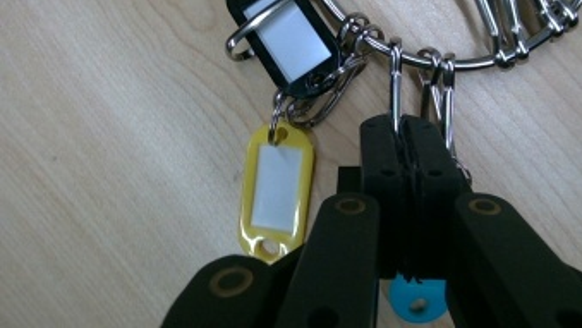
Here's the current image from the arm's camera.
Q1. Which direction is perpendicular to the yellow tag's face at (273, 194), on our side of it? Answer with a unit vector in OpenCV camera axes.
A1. x=-0.23, y=0.20, z=-0.95

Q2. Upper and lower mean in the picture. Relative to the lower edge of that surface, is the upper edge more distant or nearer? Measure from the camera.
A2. nearer

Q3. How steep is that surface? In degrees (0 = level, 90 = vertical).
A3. 0°

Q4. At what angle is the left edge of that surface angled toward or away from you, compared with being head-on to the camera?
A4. away from me by 16°

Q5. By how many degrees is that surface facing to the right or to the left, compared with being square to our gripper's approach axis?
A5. to the left by 3°

